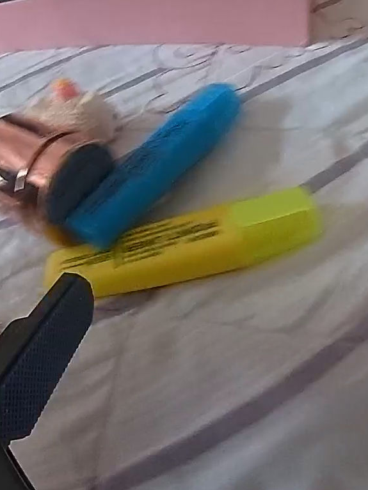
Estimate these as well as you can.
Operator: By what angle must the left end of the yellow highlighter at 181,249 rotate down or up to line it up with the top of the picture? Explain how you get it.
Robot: Ends: left 44,283; right 319,210
Result: turn it up by 15 degrees
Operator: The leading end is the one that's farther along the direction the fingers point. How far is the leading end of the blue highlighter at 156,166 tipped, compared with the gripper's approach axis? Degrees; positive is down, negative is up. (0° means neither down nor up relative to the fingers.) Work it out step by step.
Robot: Ends: right 235,90; left 80,244
Axis, left to right (right, down, forward): x=0.56, y=-0.71, z=0.43
Fingers: x=0.17, y=-0.44, z=0.88
Result: -28
